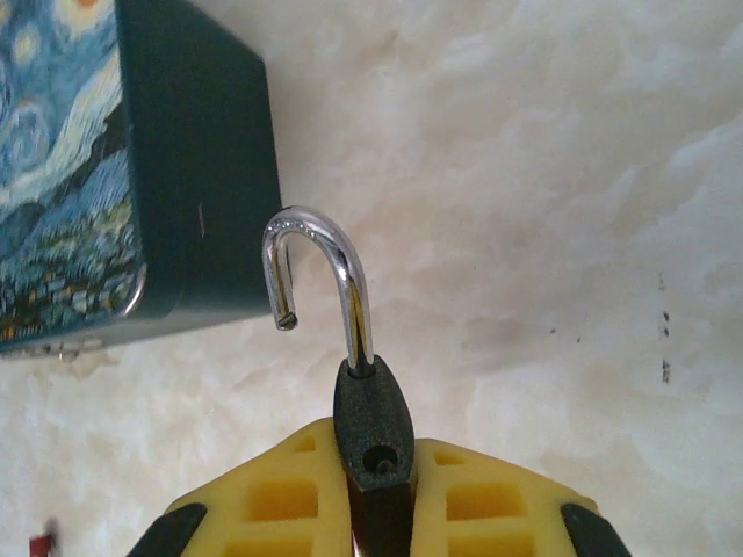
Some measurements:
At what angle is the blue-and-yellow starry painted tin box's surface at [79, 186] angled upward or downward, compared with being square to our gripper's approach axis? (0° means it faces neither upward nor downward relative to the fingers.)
upward by 29 degrees
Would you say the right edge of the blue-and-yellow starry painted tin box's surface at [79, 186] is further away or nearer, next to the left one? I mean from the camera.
nearer
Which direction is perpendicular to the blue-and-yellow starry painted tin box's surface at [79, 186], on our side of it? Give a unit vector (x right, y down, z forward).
(-0.43, -0.06, -0.90)
